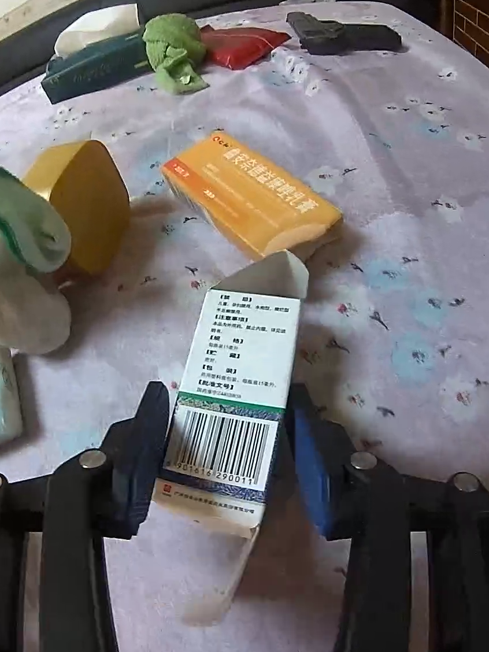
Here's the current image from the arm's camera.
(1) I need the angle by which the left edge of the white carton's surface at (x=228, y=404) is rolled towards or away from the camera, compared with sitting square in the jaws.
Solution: 11 degrees away
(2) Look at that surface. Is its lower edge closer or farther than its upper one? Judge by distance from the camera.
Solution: closer
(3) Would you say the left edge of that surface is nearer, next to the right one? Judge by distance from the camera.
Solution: no
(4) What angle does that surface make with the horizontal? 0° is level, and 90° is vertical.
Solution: 2 degrees
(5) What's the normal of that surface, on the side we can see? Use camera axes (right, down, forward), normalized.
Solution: [-0.14, -0.47, -0.87]
